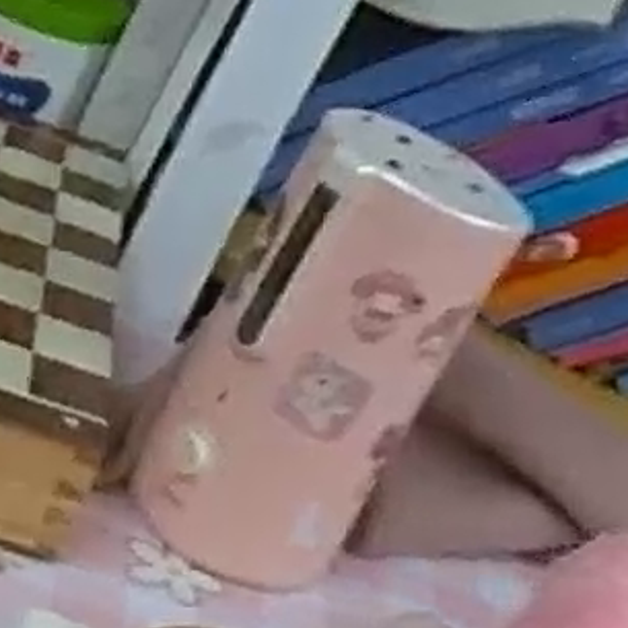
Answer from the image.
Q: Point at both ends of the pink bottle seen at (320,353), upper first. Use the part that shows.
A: (442,143) and (205,568)
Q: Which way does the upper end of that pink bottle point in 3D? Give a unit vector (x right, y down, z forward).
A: [0.44, -0.82, -0.37]
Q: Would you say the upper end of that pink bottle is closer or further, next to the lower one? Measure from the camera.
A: Closer.
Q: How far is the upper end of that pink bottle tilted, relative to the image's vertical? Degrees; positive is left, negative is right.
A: -29
